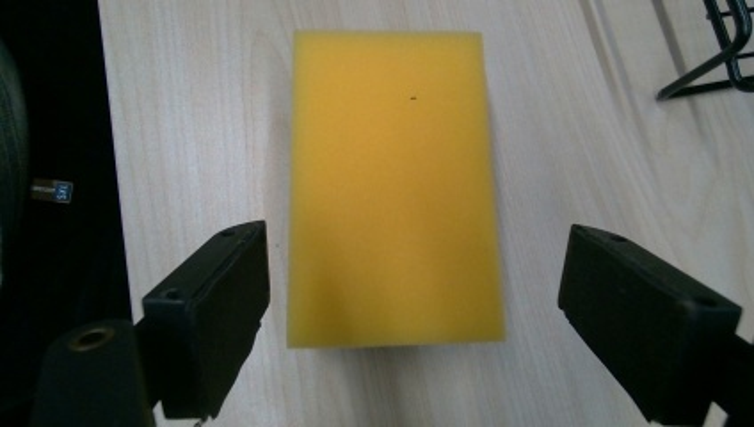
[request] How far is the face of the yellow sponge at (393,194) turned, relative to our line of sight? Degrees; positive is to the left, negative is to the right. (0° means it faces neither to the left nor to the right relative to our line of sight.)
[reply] -5
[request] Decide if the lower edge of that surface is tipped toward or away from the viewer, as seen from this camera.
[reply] toward
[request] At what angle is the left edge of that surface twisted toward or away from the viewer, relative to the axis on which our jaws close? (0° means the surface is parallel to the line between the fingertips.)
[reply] toward by 2°
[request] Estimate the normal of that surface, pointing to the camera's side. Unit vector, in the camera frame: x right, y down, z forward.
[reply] (0.04, -0.16, -0.99)
